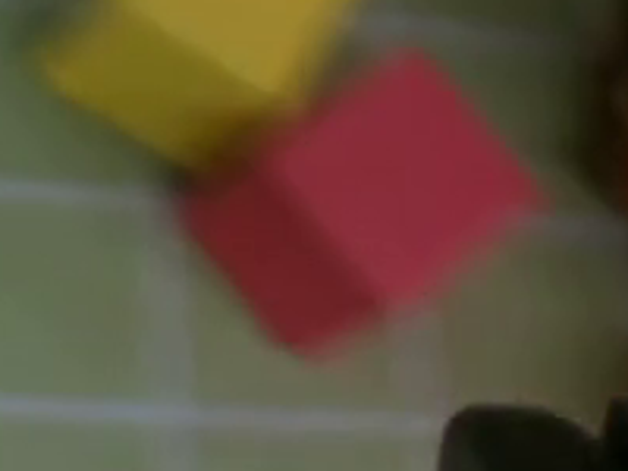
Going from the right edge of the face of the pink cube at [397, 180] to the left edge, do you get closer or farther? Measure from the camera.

closer

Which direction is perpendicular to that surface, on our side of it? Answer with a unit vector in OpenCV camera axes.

x=0.44, y=-0.32, z=-0.84

